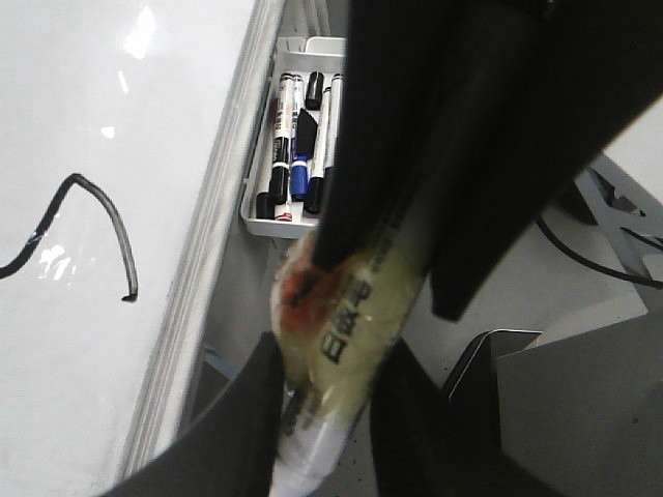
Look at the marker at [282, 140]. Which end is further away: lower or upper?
Upper
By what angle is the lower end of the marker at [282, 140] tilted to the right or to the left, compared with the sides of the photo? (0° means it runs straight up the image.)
Left by 5°
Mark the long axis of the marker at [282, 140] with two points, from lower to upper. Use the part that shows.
[277, 204] and [287, 73]
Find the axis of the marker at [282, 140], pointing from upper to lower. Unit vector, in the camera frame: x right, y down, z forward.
(-0.02, 0.90, -0.44)
